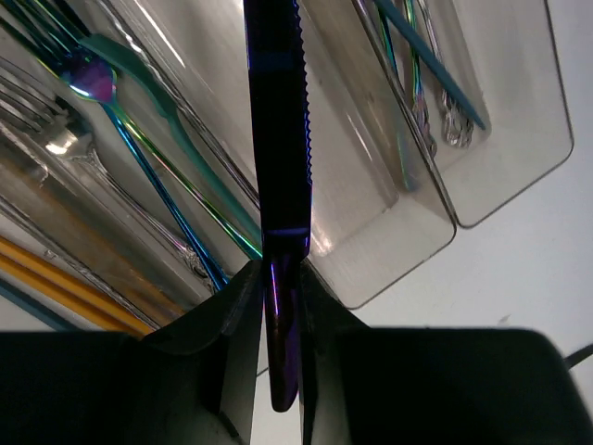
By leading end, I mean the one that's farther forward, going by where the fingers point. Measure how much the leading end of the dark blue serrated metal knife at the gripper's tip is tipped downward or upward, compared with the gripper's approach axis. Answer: 58° upward
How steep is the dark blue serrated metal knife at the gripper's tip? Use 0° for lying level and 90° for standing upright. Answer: 6°
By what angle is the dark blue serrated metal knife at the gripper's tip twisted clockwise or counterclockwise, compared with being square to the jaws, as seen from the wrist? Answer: 0°
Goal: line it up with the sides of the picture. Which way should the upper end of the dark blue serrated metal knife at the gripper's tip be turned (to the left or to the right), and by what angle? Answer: 0°
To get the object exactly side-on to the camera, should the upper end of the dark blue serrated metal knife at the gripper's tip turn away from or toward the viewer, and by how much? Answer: turn it 21° away from the viewer
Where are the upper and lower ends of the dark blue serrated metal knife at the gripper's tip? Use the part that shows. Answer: <282, 0> and <282, 411>
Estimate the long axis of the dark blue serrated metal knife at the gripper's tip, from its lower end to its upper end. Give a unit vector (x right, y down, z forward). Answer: [0.01, -0.95, -0.30]
